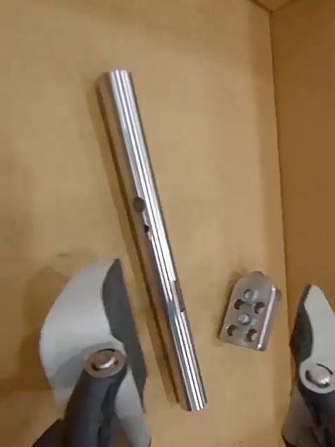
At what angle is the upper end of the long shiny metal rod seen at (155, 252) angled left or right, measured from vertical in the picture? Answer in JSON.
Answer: {"direction": "left", "degrees": 14}
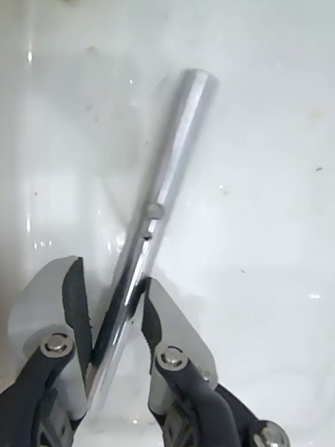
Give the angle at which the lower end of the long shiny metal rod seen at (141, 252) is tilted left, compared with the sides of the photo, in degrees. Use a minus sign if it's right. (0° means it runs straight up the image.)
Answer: 19
